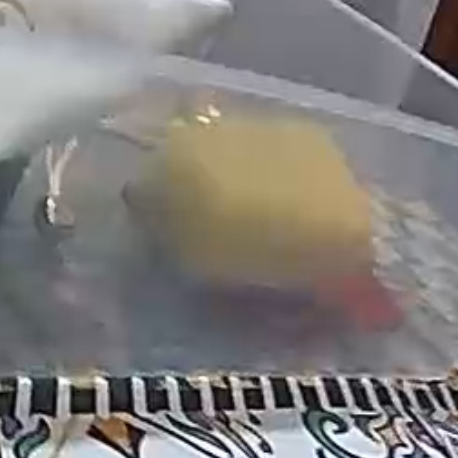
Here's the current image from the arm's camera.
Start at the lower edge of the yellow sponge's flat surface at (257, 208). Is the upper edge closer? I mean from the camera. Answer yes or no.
Yes.
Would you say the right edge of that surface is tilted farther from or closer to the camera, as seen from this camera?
Farther.
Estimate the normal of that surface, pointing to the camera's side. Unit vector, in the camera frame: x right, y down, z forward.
(0.53, 0.59, -0.60)
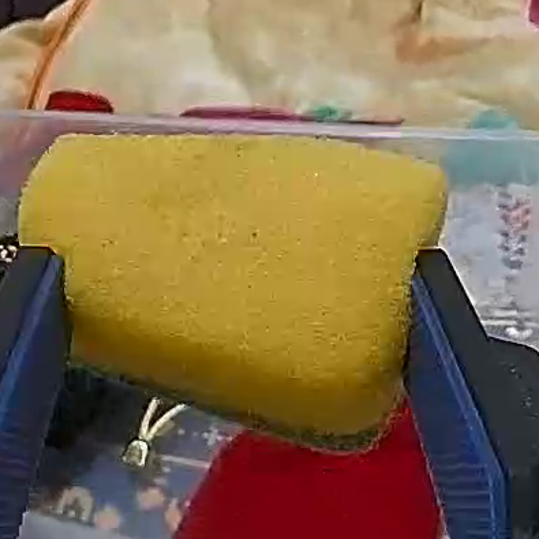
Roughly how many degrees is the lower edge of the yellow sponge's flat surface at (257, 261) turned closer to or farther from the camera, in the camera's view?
Closer by 21 degrees.
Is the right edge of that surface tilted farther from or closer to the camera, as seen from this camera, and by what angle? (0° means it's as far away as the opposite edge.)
Closer by 6 degrees.
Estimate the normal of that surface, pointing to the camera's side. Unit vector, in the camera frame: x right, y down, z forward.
(-0.09, -0.35, -0.93)
